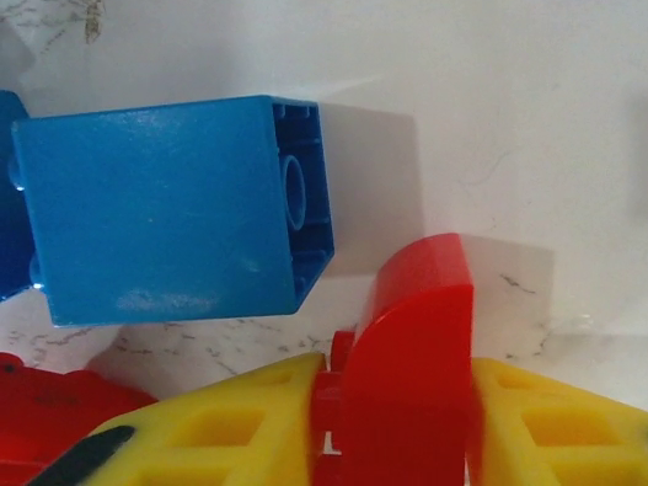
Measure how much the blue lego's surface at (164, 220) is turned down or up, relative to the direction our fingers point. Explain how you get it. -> Normal (right, down, forward): [-0.17, 0.26, -0.95]
Fingers: [0.14, -0.50, 0.85]
Result: 15° up
